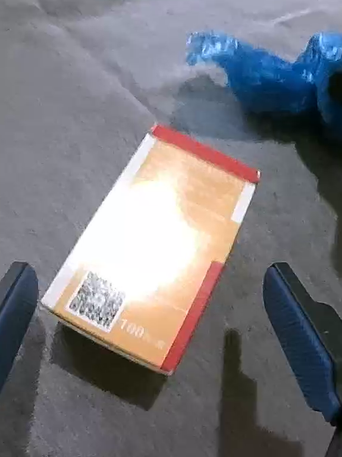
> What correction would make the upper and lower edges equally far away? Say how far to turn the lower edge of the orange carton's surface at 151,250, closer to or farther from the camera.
Turn it farther from the camera by 17°
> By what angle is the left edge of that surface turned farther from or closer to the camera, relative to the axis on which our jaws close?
Closer by 5°
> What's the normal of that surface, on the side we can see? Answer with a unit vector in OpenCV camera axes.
x=0.16, y=-0.35, z=-0.92
